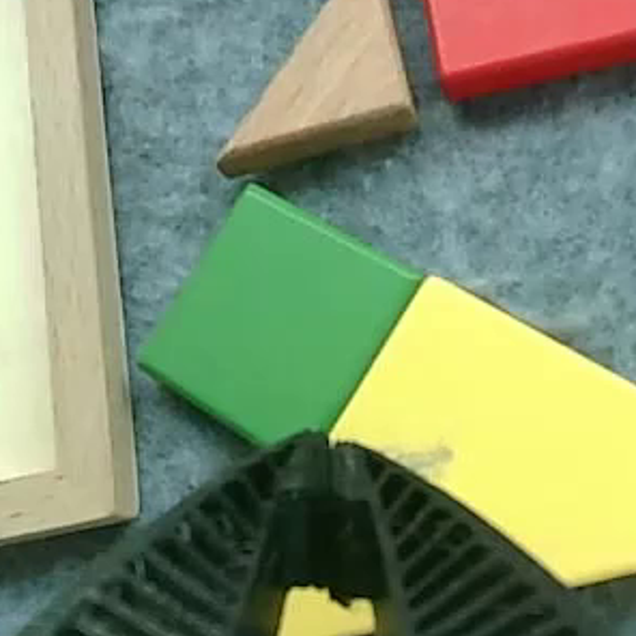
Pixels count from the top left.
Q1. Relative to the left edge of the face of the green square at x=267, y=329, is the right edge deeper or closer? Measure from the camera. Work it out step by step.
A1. Normal (right, down, forward): [-0.29, -0.24, -0.93]
Result: Closer.

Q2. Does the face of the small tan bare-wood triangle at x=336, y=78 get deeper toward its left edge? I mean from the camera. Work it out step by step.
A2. Normal (right, down, forward): [-0.28, -0.30, -0.91]
Result: Yes.

